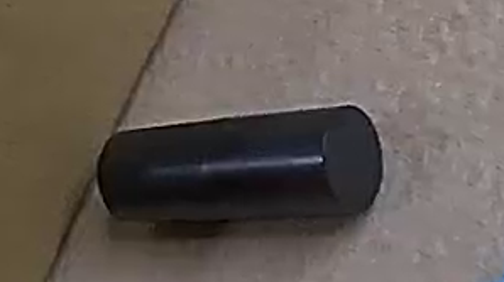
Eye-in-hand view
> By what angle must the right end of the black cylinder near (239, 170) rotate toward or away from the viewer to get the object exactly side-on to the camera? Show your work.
Ends: right (382, 161); left (97, 178)
Axis, left to right (right, down, forward): x=0.80, y=-0.06, z=-0.59
Result: turn it 38 deg away from the viewer
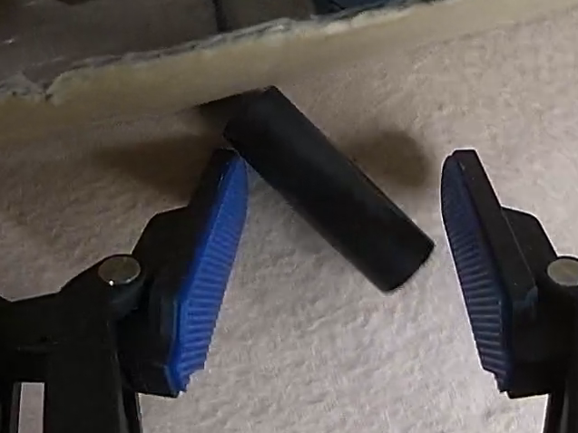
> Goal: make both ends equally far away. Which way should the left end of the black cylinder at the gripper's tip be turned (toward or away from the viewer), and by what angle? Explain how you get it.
Ends: left (240, 102); right (412, 274)
Axis, right to left (right, down, forward): x=-0.70, y=-0.71, z=-0.07
Result: turn it 5 deg away from the viewer
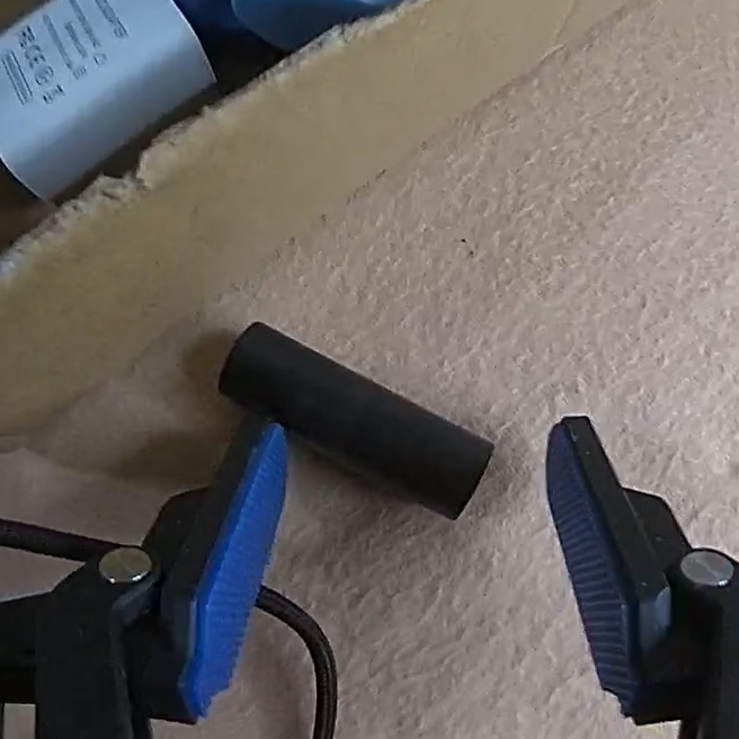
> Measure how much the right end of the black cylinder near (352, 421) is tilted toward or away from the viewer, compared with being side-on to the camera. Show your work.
Ends: right (478, 486); left (228, 351)
Axis, left to right (right, down, forward): x=0.88, y=0.47, z=-0.07
Result: 3 deg toward
